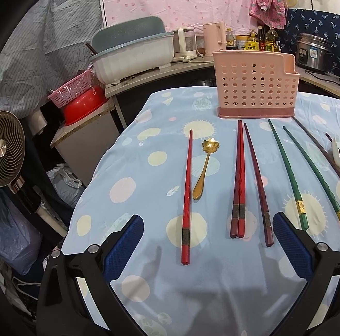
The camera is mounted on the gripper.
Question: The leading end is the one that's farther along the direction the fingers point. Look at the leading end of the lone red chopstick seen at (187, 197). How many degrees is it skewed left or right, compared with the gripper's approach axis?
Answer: 2 degrees left

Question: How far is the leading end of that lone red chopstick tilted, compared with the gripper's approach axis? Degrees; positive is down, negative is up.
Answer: -29

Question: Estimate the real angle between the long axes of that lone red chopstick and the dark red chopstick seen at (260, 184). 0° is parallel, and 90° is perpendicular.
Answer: 5 degrees

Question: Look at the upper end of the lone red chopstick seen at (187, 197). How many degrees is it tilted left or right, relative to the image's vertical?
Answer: 3 degrees right

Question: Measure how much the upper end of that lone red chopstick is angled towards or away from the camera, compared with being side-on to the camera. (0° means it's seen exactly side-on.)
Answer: 44 degrees away

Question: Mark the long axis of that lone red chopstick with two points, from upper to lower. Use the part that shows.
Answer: (191, 129) and (185, 265)

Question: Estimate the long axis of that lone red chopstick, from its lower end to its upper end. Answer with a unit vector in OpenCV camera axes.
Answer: [0.13, -0.69, 0.71]

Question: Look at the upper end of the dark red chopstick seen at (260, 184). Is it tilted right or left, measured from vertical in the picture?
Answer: left

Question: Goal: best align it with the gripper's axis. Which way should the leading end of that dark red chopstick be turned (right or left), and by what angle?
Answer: turn it 4 degrees left

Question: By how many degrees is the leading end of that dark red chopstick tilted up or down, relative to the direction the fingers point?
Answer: 30 degrees up

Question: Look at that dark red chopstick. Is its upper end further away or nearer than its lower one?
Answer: further away

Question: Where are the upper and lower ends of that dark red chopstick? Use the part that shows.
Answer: (244, 123) and (270, 246)

